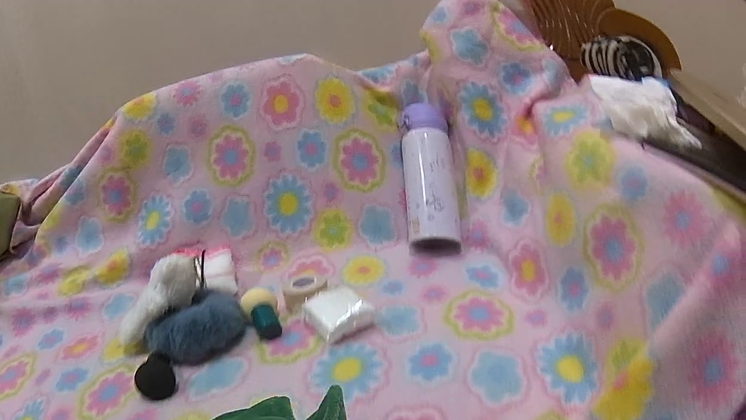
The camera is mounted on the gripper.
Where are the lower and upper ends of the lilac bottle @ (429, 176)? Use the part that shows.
(435, 250) and (421, 102)

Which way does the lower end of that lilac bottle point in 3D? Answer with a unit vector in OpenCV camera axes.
[0.02, 0.93, -0.37]

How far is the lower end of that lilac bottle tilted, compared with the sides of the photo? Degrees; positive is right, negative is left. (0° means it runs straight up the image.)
5

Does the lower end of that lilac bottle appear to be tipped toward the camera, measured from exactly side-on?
Yes.

